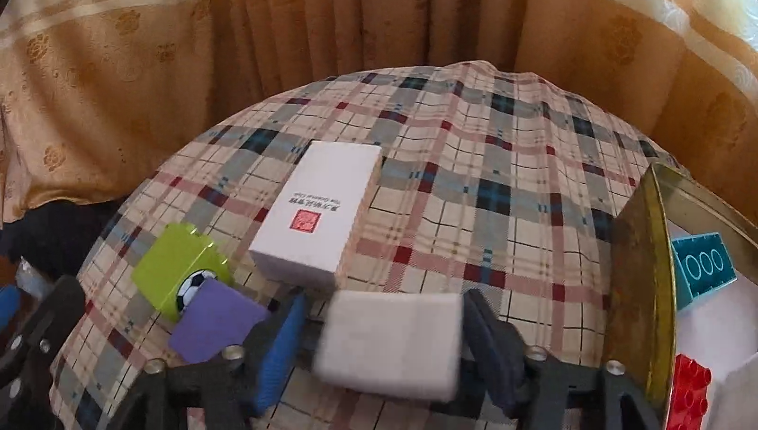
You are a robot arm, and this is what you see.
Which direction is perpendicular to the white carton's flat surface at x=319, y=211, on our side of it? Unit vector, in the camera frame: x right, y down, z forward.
(-0.02, -0.62, -0.79)
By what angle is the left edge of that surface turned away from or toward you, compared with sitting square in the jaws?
1 degree away from me.
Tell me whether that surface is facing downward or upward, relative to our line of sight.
Upward.
